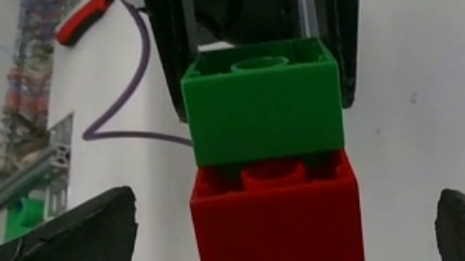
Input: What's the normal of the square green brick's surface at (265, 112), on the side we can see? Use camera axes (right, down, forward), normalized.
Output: x=-0.06, y=0.30, z=-0.95
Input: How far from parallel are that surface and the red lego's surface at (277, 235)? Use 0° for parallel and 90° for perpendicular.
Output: 2 degrees.
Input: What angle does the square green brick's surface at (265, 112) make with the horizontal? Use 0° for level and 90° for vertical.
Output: 58 degrees.
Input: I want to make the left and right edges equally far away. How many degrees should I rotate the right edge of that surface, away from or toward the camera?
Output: 0 degrees.
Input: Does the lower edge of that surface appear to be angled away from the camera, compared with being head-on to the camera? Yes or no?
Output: Yes.
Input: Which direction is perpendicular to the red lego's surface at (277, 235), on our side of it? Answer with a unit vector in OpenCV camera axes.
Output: x=-0.07, y=0.34, z=-0.94
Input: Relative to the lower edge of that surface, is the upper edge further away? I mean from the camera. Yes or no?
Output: No.
